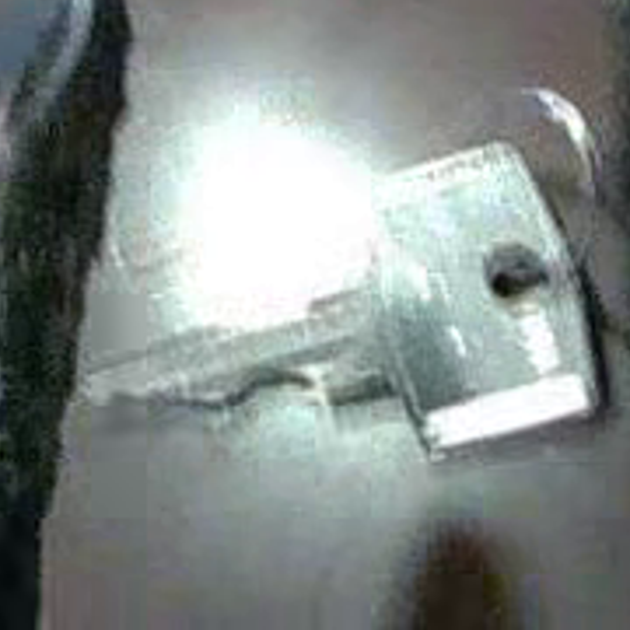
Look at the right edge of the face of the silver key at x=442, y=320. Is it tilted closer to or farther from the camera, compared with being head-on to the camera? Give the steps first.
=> Normal (right, down, forward): x=-0.30, y=-0.41, z=-0.86
Result: Closer to the camera
